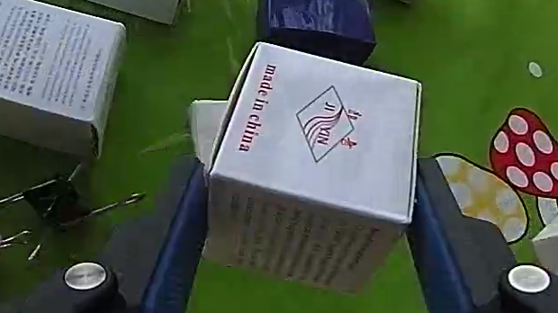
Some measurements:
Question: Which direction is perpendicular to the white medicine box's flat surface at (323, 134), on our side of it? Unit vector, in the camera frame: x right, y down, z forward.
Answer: x=0.15, y=-0.45, z=-0.88

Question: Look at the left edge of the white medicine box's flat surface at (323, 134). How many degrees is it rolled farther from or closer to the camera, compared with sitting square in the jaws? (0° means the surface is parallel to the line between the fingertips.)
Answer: 10 degrees closer to the camera

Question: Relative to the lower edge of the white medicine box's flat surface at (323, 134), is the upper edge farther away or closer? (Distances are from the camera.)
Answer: farther away

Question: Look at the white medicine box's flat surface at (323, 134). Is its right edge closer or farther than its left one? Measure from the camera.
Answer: farther

